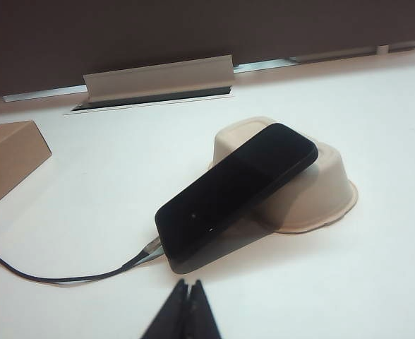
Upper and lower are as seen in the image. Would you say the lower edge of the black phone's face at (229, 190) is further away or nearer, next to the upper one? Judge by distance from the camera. nearer
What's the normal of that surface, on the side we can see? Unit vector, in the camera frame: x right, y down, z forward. [-0.49, -0.63, -0.60]
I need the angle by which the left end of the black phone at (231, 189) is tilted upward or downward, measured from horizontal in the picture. down by 38 degrees
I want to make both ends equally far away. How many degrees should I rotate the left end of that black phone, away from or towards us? turn it away from us by 1 degree
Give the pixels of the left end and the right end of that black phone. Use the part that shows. (156, 247) and (304, 132)
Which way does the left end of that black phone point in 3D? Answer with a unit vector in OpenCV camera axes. [-0.79, 0.61, 0.00]
